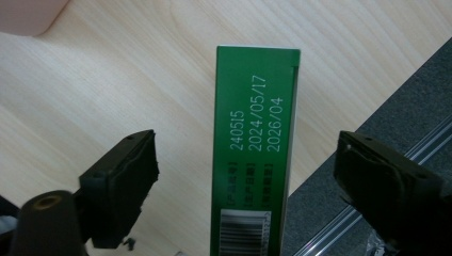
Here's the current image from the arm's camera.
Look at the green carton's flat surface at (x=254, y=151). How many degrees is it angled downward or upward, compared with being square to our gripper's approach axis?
7° up
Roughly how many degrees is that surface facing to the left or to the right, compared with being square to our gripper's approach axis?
1° left
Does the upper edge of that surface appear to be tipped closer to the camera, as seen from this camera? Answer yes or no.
Yes
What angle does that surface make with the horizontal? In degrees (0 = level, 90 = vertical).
3°
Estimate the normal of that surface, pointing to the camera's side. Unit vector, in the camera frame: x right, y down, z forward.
(-0.02, 0.19, -0.98)
